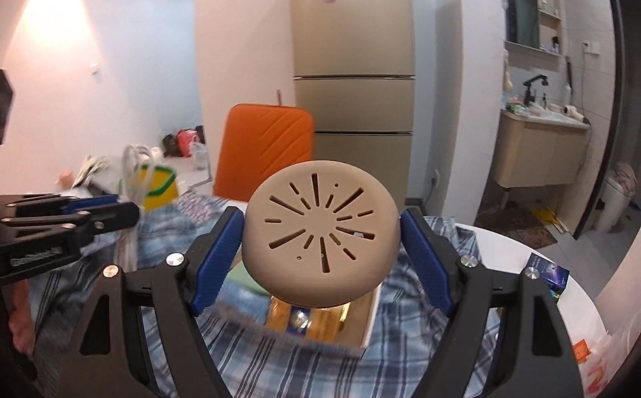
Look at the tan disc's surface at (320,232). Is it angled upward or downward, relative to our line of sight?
up
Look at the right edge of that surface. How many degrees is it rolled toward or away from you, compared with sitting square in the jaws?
toward by 2°
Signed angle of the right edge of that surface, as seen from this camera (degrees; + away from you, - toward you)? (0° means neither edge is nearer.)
-2
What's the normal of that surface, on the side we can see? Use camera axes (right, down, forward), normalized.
x=-0.03, y=-0.49, z=-0.87
